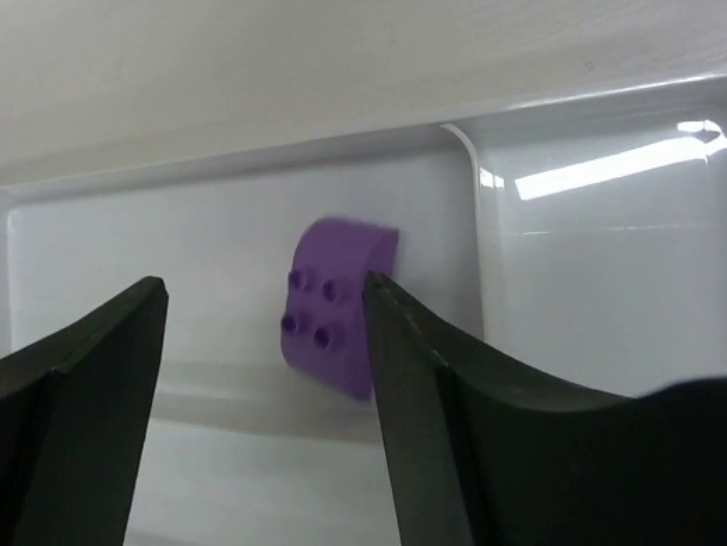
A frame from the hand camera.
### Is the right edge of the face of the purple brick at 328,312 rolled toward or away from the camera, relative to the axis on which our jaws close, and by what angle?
toward by 27°

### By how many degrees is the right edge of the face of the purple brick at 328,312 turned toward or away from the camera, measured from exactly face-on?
toward by 24°

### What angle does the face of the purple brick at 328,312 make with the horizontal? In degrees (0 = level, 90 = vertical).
11°

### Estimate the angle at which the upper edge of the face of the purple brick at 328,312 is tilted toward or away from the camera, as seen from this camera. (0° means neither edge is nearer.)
away by 5°

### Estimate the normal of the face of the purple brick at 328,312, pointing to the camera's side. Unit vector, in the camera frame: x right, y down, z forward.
(-0.34, -0.14, -0.93)

